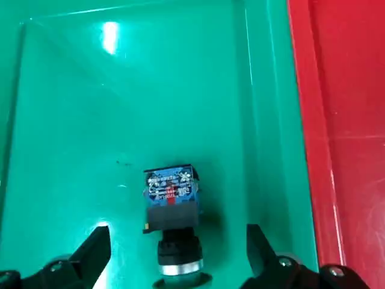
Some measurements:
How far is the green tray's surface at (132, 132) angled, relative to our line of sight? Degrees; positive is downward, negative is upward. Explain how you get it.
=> Normal (right, down, forward): (-0.13, -0.18, -0.97)
Result: -14
